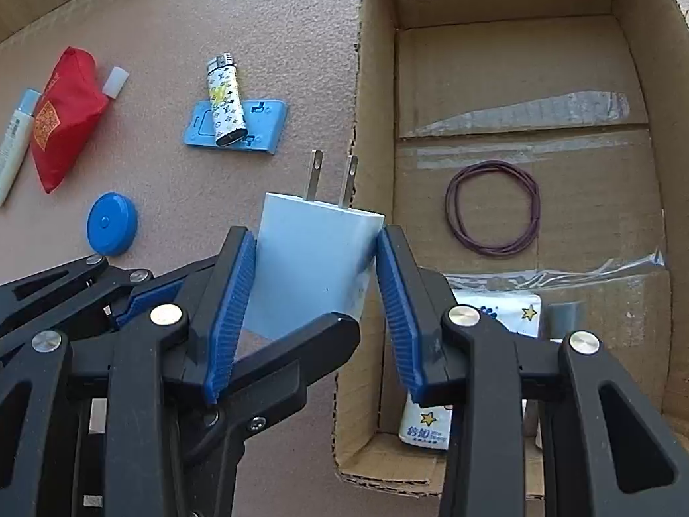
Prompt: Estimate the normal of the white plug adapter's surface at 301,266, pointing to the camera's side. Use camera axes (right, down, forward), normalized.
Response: (-0.35, 0.11, -0.93)

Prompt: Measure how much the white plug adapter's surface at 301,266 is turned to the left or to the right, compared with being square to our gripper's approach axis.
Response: to the left by 27 degrees

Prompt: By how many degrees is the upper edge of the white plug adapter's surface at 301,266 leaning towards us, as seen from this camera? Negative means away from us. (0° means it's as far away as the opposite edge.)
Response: 8

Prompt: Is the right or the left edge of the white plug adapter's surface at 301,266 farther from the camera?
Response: the left edge

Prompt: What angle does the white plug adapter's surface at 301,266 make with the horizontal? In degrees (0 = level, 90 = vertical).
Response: 15 degrees

